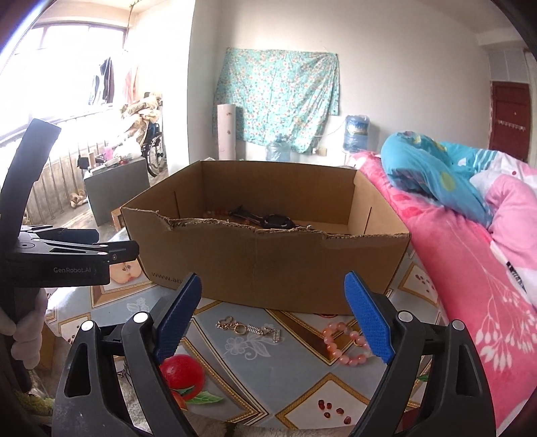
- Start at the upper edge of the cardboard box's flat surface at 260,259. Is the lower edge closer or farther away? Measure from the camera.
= Farther away
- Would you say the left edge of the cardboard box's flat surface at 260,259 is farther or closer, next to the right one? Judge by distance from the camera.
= Farther
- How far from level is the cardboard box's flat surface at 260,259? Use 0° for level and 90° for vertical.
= 89 deg
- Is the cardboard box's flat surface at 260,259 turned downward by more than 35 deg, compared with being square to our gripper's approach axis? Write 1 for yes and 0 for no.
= 0
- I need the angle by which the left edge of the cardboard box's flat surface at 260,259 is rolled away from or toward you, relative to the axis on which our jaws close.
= Away by 7 deg
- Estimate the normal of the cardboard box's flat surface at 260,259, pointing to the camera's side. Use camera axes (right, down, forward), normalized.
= [-0.15, 0.50, -0.85]
